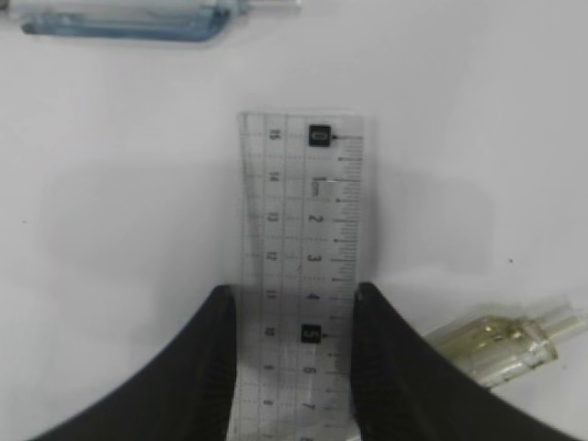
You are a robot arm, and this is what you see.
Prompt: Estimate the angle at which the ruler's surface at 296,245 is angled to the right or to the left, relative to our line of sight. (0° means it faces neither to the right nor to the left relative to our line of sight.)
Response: 3 degrees left

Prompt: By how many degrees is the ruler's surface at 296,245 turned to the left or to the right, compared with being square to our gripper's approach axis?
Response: 5 degrees left

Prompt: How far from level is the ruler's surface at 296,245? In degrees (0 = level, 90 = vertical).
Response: 5 degrees

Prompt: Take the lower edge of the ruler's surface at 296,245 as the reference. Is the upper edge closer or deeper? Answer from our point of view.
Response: closer

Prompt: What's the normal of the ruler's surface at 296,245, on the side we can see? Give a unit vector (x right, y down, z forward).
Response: x=-0.06, y=0.25, z=-0.97

